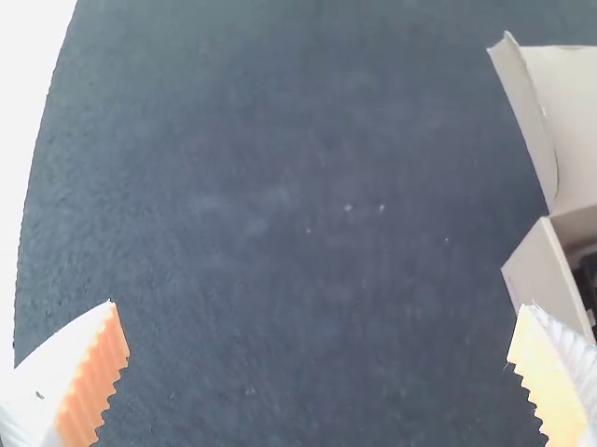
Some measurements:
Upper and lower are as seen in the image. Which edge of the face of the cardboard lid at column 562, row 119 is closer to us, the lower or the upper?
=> lower
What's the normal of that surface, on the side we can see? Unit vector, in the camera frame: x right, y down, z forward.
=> x=-0.06, y=-0.36, z=-0.93
